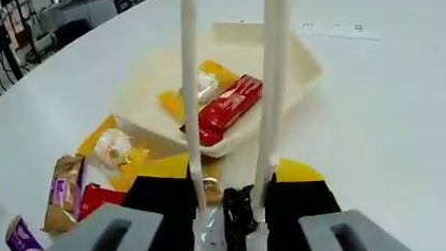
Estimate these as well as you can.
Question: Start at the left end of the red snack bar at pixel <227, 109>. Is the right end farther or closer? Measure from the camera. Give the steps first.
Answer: Ends: right <258, 79>; left <196, 139>
Axis, left to right (right, down, forward): (0.62, -0.63, 0.47)
Result: Farther

